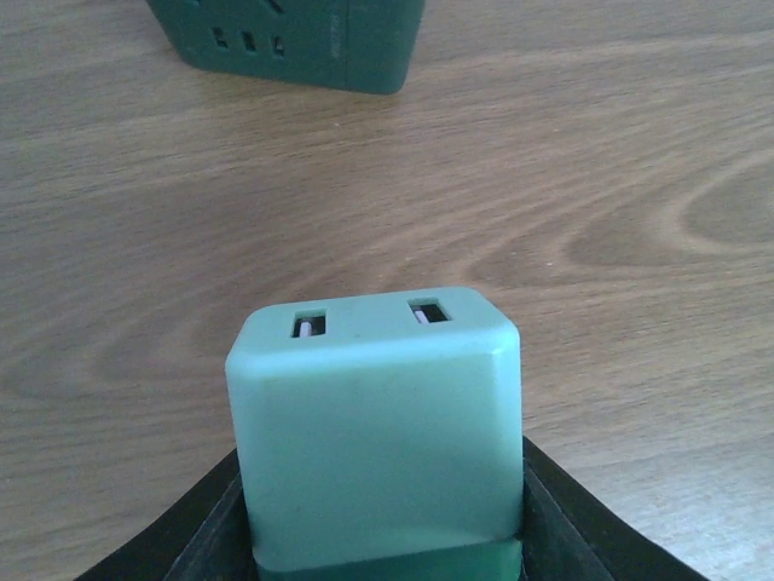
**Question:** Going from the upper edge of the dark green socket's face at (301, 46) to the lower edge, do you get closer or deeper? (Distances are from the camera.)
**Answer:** Deeper.

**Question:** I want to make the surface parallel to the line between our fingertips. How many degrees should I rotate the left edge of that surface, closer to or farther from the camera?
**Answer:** Turn it 7° closer to the camera.

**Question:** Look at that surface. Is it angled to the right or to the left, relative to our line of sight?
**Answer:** Left.

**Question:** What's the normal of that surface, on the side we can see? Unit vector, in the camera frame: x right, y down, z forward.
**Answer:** x=-0.11, y=0.99, z=-0.06

